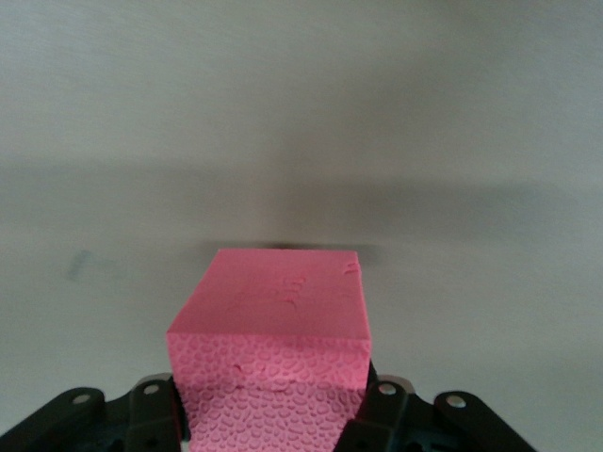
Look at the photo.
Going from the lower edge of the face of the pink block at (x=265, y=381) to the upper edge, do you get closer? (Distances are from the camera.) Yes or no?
Yes.
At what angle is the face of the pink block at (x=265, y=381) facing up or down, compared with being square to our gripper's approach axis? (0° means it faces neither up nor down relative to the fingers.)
Down by 11°.
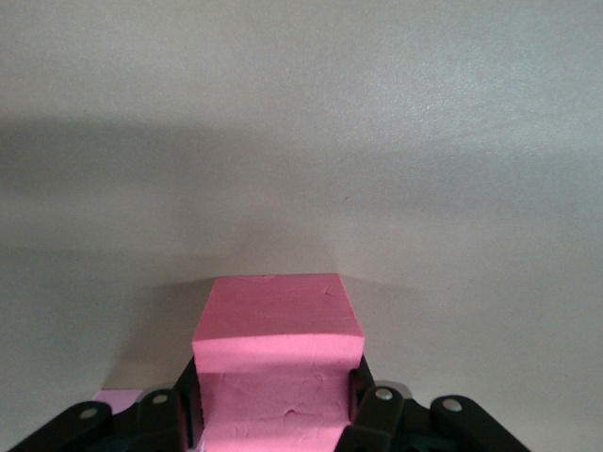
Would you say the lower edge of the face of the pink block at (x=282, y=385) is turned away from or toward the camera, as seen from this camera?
Away from the camera.
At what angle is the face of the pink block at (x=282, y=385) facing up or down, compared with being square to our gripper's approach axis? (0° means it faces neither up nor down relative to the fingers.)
Down by 4°.
